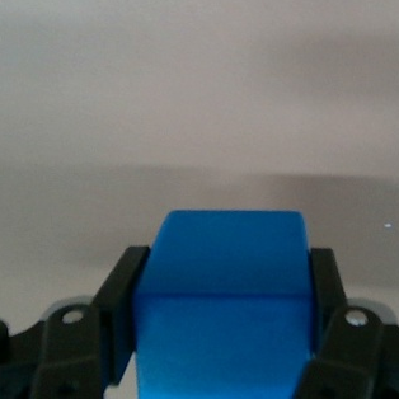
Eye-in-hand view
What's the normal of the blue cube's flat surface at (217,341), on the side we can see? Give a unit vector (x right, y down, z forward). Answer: (-0.13, 0.37, -0.92)
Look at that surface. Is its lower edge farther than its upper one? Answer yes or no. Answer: Yes
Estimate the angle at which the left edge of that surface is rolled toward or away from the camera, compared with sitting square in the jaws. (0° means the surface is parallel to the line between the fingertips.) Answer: Away from the camera by 1°
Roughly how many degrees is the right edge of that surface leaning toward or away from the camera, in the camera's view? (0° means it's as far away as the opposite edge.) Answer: Toward the camera by 6°
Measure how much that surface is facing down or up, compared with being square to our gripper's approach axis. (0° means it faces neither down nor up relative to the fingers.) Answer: Down by 3°
